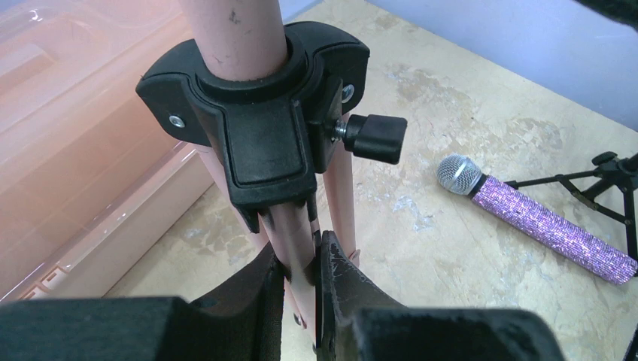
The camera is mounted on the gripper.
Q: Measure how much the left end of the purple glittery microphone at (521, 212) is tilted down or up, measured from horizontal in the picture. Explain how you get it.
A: Ends: left (440, 163); right (631, 277)
Result: up by 31°
